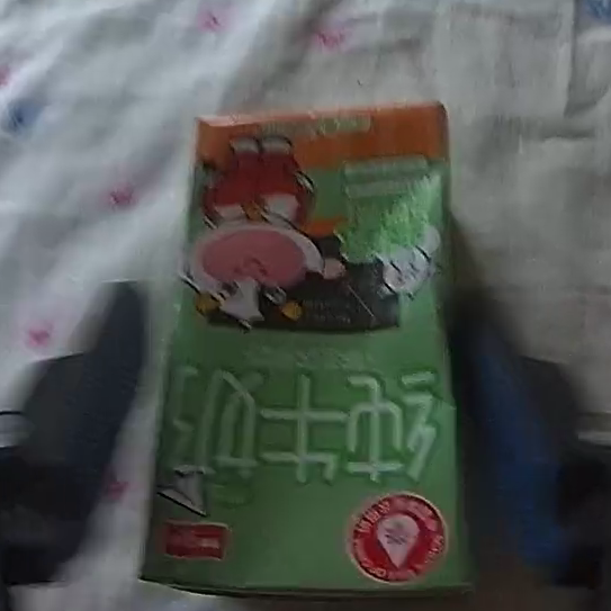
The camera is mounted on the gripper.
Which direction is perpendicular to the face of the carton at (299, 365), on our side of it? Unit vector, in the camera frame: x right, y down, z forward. (-0.18, -0.29, -0.94)
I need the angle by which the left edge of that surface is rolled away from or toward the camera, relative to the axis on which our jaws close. Away from the camera by 11 degrees.
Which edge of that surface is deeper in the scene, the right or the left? The left edge.
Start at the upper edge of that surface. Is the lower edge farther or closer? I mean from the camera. Closer.
